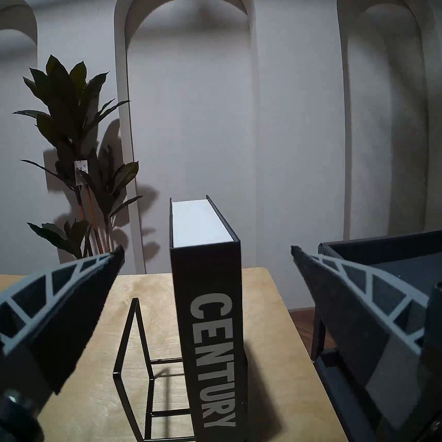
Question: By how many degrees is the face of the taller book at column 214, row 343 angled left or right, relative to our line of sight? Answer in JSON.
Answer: {"direction": "right", "degrees": 12}

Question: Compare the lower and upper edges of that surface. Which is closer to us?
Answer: Upper

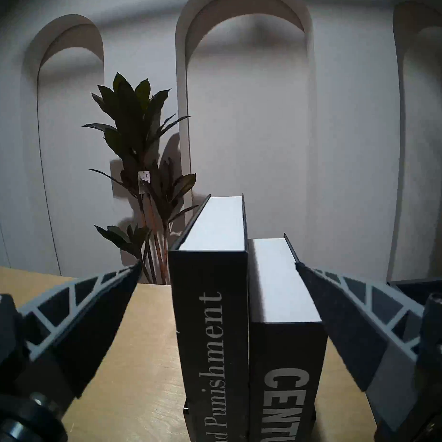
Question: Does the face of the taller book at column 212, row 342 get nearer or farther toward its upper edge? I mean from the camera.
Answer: Nearer

